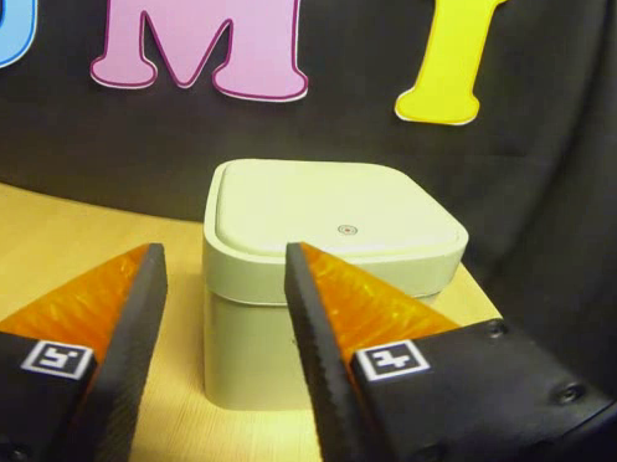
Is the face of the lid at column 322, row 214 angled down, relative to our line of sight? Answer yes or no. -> No
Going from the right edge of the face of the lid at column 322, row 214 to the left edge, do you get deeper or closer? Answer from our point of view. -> Closer
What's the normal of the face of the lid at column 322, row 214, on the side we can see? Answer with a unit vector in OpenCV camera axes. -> [0.14, -0.84, -0.52]
